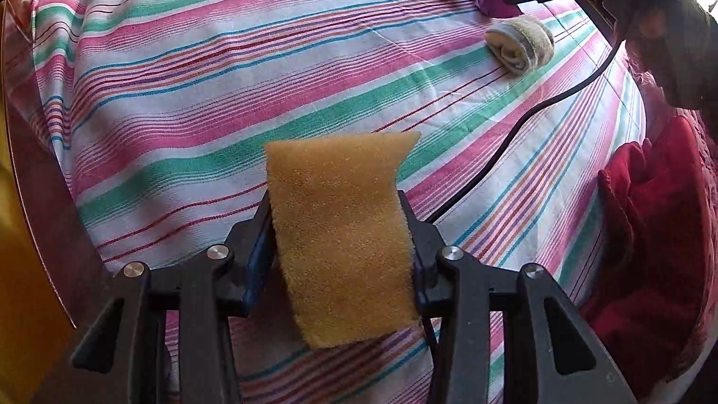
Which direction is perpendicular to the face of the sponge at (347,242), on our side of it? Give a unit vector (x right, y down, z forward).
[0.09, -0.28, -0.96]
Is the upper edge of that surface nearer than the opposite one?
No.
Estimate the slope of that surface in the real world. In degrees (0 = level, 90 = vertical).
11 degrees.
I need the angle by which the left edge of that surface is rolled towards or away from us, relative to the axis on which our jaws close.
0 degrees.
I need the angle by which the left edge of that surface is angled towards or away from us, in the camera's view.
3 degrees towards us.
